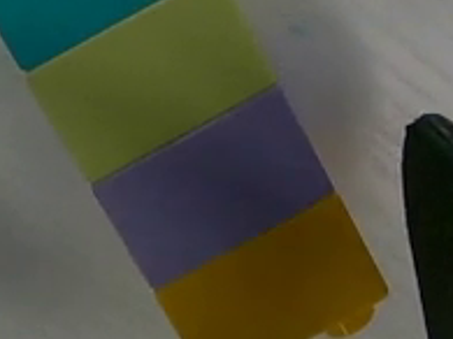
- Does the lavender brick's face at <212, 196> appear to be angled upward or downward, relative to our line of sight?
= Downward
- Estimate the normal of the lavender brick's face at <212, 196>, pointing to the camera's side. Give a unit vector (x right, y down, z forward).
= (0.12, 0.32, -0.94)
